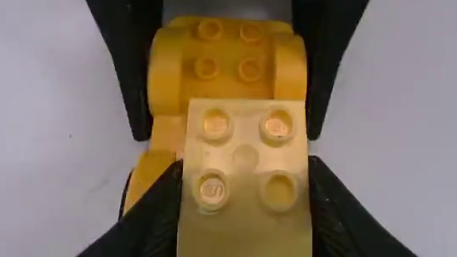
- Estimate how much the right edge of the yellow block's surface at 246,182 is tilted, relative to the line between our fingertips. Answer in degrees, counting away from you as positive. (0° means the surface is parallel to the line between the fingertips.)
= 0
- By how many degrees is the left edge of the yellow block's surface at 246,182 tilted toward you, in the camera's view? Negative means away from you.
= -1
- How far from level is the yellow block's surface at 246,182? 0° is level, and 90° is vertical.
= 4 degrees
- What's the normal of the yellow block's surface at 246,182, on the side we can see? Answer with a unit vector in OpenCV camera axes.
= x=-0.06, y=-0.20, z=-0.98
